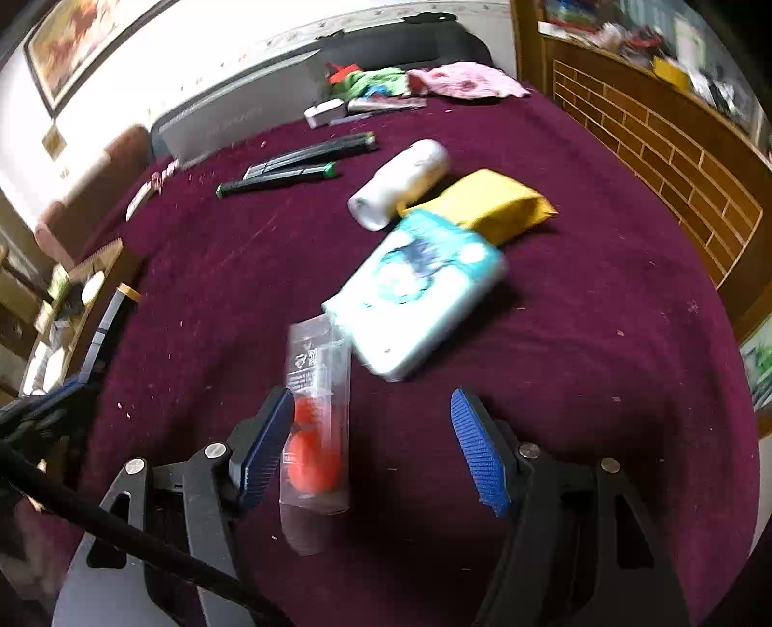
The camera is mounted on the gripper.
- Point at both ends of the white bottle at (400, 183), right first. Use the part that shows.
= (444, 147) and (357, 222)
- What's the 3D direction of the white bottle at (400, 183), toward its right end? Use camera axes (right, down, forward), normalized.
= [0.71, -0.70, 0.05]
